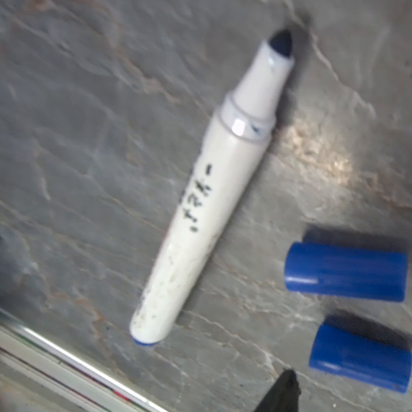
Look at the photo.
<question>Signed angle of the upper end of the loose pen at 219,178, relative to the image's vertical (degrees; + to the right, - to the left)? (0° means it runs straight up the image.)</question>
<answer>25</answer>
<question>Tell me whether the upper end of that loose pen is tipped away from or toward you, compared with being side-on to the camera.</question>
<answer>toward</answer>
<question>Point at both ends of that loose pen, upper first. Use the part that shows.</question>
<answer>289,28 and 141,344</answer>
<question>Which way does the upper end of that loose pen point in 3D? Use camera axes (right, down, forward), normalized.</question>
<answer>(0.30, -0.68, -0.67)</answer>
